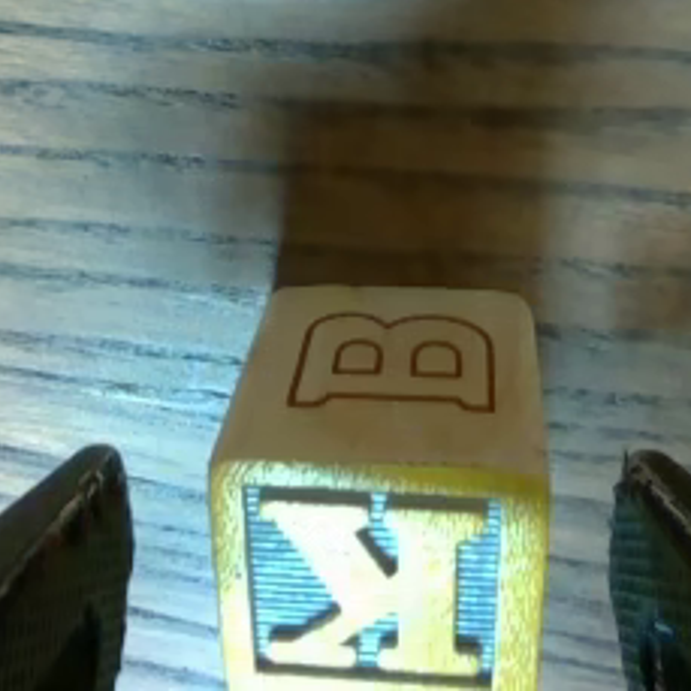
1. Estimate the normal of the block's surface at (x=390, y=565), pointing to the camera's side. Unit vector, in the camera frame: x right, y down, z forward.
x=-0.07, y=0.47, z=-0.88
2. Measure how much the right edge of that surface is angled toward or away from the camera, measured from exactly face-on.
toward by 2 degrees
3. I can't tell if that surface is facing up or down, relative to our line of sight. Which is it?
down
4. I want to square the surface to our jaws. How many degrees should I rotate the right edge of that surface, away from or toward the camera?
turn it away from the camera by 3 degrees
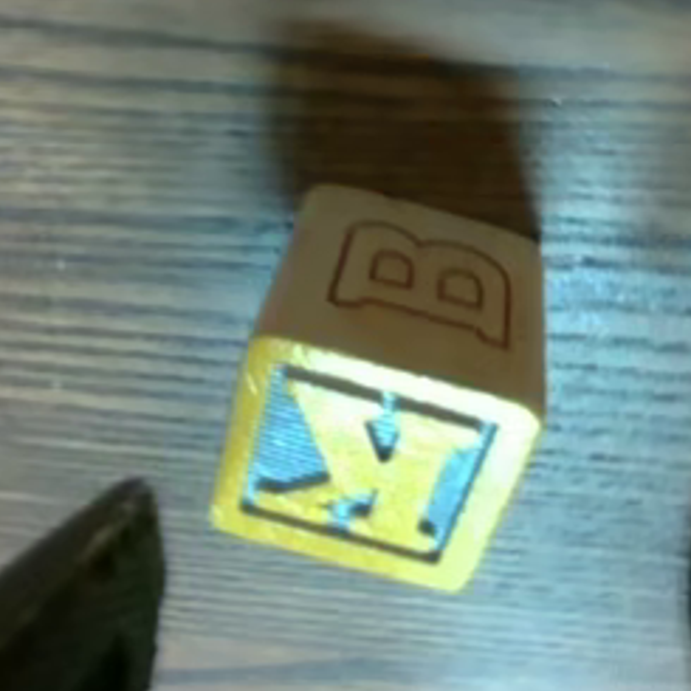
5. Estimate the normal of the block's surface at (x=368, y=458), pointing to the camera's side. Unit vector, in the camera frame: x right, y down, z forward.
x=-0.14, y=0.56, z=-0.81
